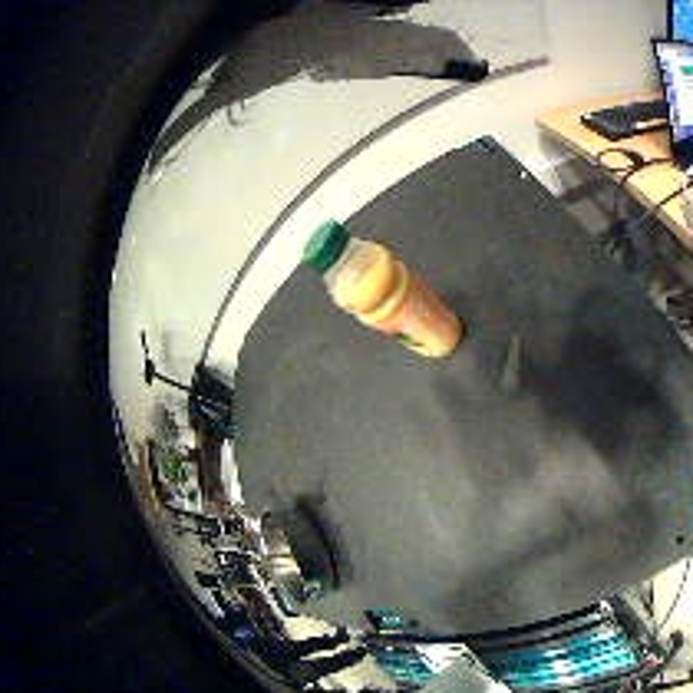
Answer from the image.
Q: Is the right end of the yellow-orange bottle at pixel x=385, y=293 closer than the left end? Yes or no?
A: No.
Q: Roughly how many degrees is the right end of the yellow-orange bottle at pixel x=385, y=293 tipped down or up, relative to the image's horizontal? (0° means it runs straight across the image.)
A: Down by 38 deg.
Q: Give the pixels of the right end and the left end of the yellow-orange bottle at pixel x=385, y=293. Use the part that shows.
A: x=456, y=345 and x=314, y=235
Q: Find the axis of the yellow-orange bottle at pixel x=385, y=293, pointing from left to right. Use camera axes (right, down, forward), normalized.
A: [0.80, 0.38, 0.46]
